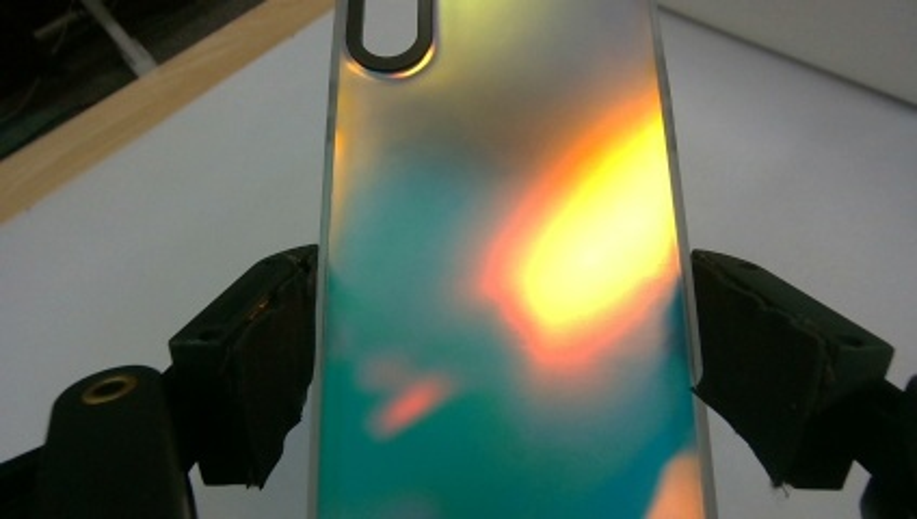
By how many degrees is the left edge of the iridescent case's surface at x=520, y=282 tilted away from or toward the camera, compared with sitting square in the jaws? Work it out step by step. Normal (right, down, forward): (-0.01, -0.17, -0.99)
Line between the fingertips: (1.00, 0.00, 0.00)
Result: 0°
